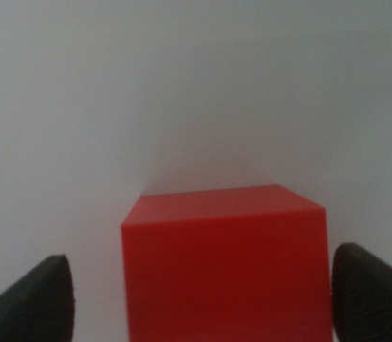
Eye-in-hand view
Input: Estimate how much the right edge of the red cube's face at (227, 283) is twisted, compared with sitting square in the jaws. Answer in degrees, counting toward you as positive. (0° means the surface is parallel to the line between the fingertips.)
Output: -4
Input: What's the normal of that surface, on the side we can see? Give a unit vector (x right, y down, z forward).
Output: [0.06, 0.00, -1.00]
